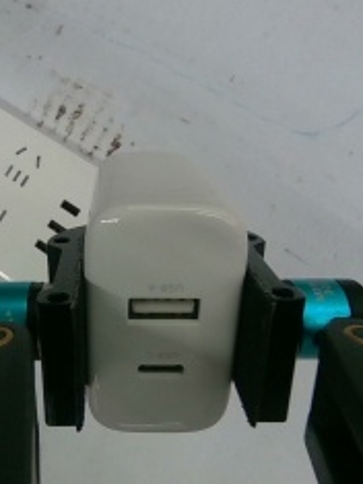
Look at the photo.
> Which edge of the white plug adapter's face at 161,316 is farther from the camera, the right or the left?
right
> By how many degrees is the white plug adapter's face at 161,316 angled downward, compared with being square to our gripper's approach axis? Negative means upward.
2
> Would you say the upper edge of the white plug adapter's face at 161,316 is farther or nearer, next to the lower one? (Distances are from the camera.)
nearer
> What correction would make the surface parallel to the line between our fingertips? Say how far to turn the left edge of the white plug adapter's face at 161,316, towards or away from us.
0°
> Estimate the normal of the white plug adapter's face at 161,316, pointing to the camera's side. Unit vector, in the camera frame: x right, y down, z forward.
x=0.17, y=0.34, z=-0.92
